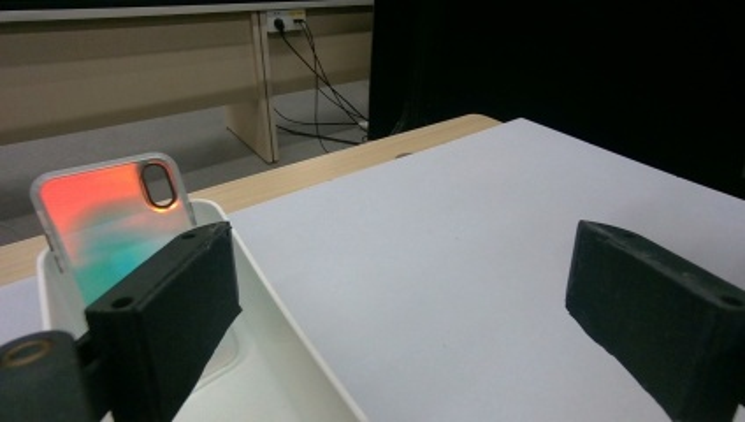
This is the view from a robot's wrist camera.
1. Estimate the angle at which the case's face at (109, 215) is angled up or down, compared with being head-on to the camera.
16° down.
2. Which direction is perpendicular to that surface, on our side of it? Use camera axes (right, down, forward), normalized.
[0.64, 0.26, -0.72]
